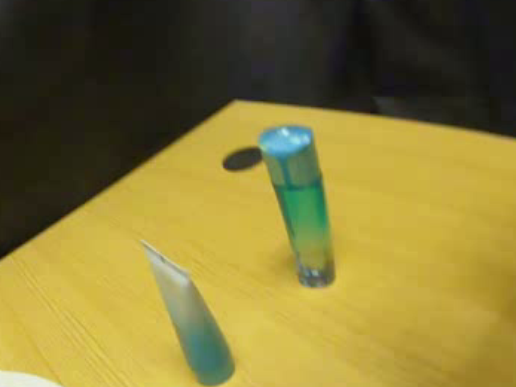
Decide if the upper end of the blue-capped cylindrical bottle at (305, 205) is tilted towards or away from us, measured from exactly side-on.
Towards
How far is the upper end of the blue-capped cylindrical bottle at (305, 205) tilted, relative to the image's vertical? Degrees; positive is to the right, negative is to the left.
-13
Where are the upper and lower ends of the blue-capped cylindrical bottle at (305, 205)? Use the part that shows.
(283, 125) and (319, 286)
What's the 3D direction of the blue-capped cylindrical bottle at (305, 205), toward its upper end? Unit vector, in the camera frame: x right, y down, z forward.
(-0.22, -0.73, -0.65)
